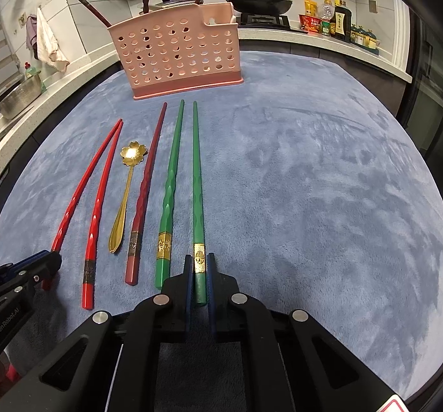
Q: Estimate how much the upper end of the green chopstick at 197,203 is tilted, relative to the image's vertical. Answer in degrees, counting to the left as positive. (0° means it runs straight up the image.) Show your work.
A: Ends: upper 195,101; lower 200,305
Result: 2
